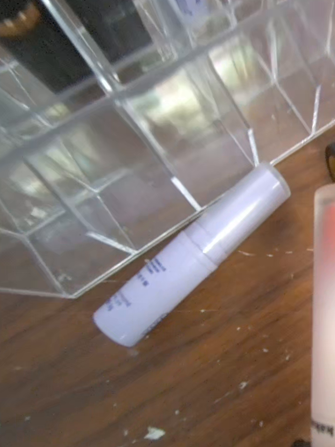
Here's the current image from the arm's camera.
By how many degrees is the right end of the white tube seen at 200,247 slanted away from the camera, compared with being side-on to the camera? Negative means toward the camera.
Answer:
1
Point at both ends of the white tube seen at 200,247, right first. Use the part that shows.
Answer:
278,172 and 107,336
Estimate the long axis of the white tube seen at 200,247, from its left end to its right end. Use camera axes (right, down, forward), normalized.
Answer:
(0.72, -0.69, -0.01)
